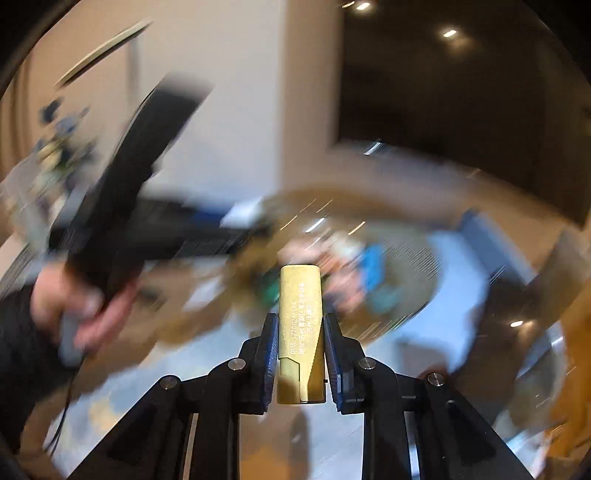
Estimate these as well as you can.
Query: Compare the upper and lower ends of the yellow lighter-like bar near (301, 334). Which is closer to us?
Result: the lower end
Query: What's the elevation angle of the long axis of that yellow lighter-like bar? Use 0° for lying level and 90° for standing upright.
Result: 13 degrees
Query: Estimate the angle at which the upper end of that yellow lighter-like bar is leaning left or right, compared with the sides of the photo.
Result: 1 degree left
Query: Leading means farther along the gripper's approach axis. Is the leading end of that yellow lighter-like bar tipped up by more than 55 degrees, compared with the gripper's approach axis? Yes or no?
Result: no
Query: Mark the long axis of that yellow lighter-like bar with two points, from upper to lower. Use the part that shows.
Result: (300, 264) and (302, 404)
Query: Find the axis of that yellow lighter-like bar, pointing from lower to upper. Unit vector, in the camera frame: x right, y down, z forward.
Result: [0.00, -0.77, 0.64]
